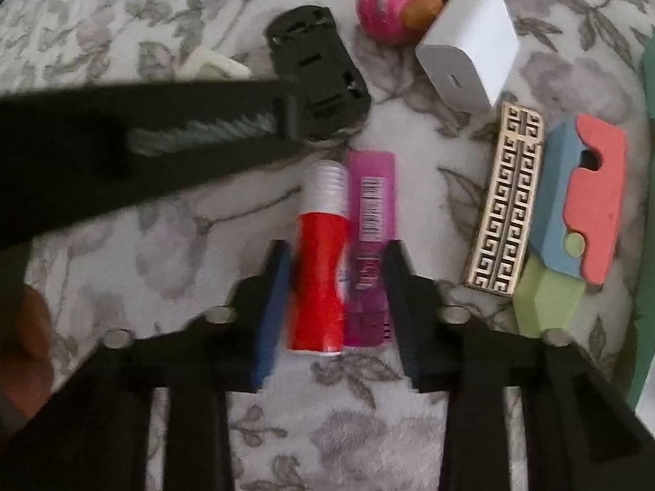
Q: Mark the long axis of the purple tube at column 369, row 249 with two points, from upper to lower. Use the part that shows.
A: column 374, row 151 and column 362, row 347
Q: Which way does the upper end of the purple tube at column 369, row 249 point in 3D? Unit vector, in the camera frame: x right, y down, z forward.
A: (0.09, -0.99, 0.14)
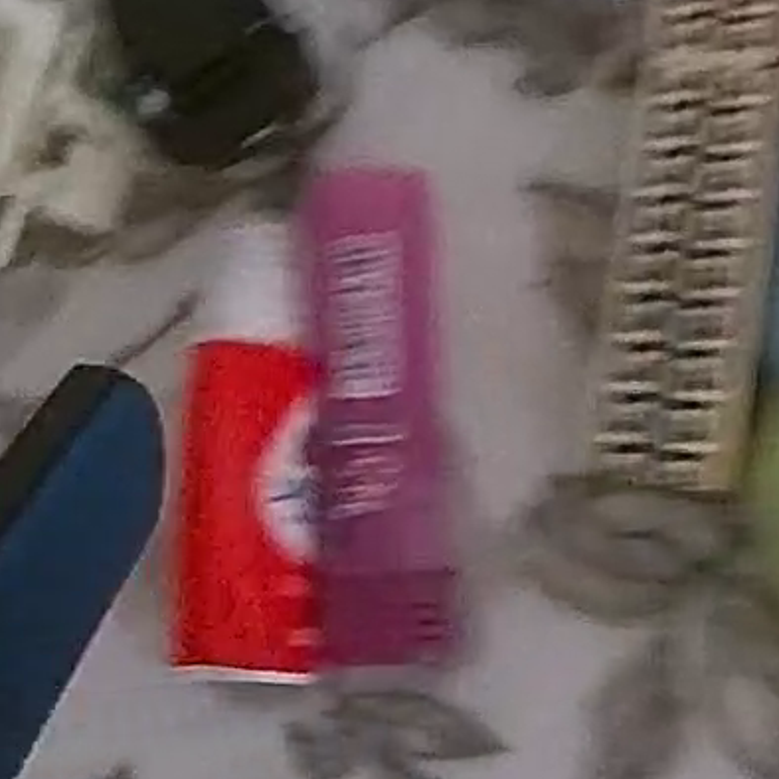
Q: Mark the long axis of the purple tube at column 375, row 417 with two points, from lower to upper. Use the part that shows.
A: column 397, row 669 and column 362, row 163
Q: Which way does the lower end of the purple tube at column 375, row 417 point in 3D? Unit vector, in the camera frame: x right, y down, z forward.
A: (0.05, 0.98, -0.21)
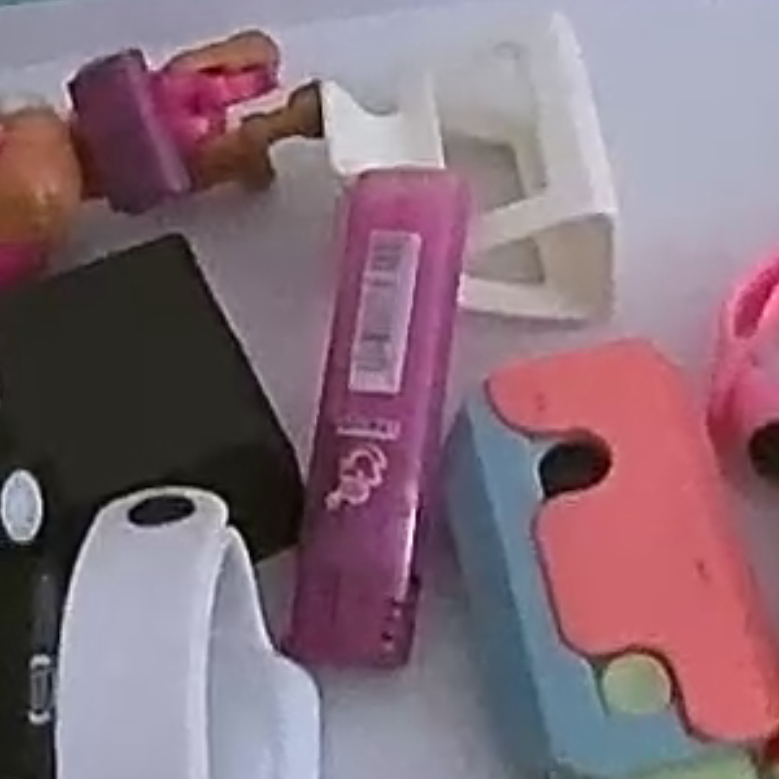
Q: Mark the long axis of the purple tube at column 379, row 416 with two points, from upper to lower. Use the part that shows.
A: column 407, row 157 and column 349, row 674
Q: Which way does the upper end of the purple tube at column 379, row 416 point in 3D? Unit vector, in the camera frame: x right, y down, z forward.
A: (0.11, -0.96, 0.25)
